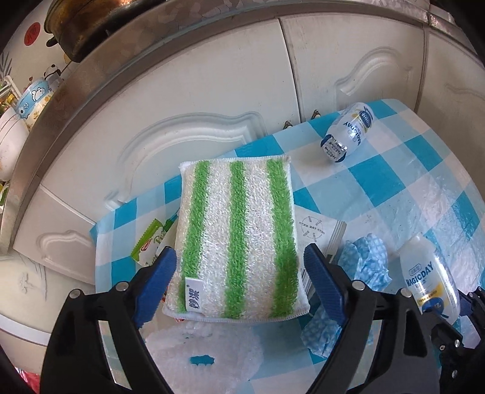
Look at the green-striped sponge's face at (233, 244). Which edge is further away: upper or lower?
upper
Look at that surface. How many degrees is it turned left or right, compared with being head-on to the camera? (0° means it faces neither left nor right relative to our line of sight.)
left by 5°
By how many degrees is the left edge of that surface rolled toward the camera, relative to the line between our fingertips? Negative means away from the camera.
-4
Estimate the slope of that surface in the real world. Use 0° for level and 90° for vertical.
14°
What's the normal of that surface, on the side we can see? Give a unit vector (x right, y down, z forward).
[-0.04, -0.46, -0.89]
